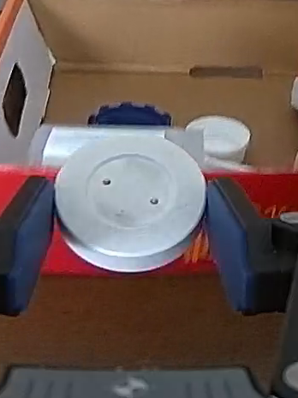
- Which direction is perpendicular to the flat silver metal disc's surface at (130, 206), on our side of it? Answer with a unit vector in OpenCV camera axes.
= (-0.01, -0.63, -0.77)
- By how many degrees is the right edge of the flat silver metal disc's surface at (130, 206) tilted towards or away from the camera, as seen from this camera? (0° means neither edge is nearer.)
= towards by 2 degrees
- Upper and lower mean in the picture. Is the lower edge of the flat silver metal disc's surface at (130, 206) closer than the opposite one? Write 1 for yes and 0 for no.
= 1
